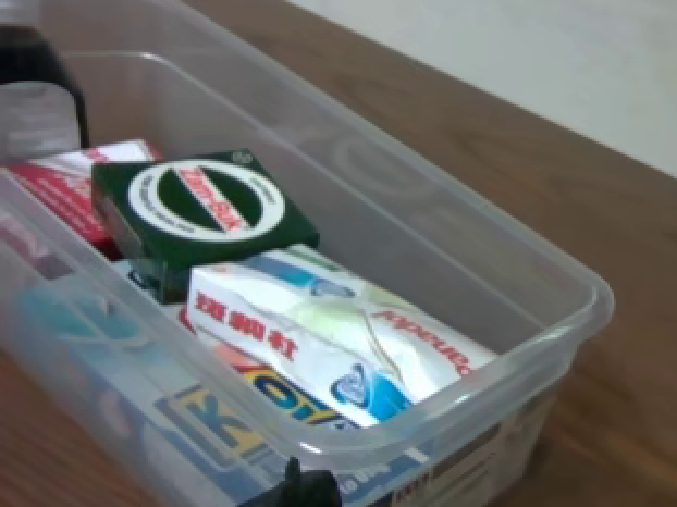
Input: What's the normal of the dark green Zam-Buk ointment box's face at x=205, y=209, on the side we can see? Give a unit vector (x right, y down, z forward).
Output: [0.13, -0.71, -0.70]
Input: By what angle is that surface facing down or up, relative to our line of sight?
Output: up by 48°
